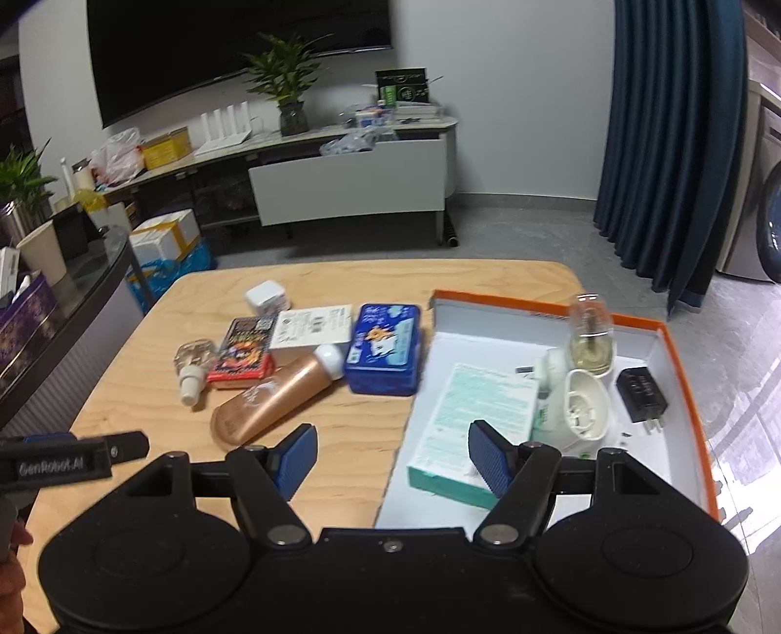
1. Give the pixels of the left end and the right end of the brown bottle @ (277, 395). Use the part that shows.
(214, 437) and (342, 353)
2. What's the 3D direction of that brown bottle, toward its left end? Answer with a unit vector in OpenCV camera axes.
[-0.80, 0.51, -0.31]
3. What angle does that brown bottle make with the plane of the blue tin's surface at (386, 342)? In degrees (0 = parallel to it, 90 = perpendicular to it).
8°
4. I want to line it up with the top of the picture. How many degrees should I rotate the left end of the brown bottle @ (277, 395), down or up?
turn it 33° up
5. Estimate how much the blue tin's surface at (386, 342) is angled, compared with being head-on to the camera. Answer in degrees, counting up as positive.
47
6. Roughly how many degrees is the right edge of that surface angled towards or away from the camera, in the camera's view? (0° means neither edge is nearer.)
7° towards
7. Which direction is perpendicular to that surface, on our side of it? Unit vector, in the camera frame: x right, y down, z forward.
[-0.08, -0.78, -0.63]
